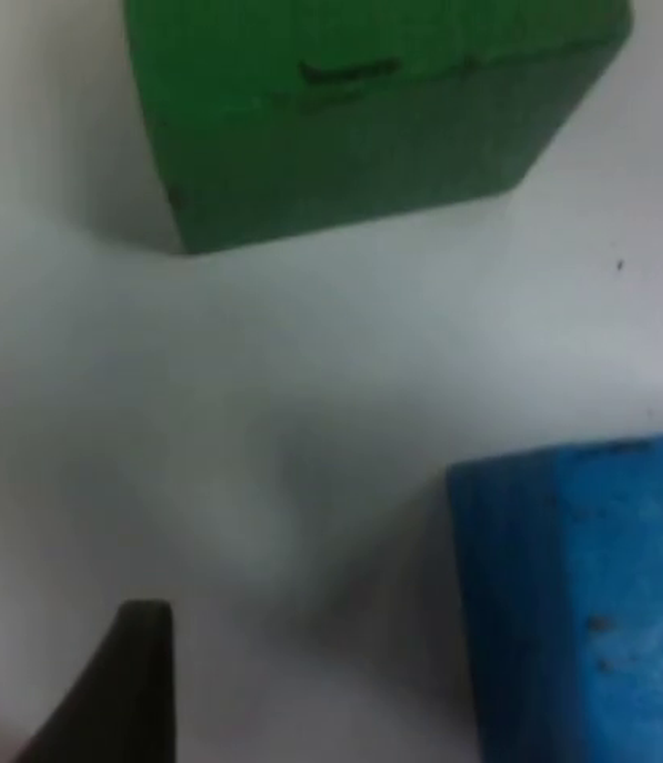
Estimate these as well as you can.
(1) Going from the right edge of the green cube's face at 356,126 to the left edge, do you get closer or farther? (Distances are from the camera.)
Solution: closer
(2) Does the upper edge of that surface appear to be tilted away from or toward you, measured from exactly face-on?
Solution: toward
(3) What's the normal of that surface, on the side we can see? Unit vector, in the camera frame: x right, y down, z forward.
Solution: (0.20, 0.97, -0.14)
